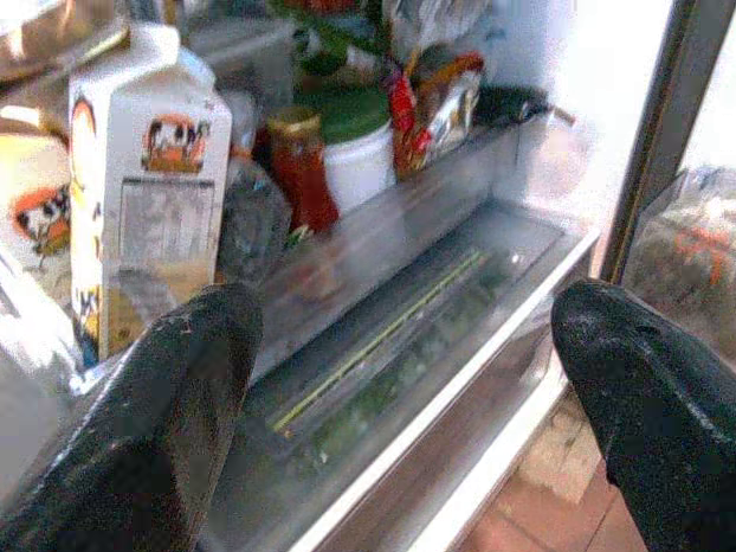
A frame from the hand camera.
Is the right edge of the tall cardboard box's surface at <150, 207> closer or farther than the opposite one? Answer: farther
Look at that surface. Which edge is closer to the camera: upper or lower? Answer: the upper edge
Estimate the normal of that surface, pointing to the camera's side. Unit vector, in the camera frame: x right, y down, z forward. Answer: x=0.64, y=0.39, z=-0.67
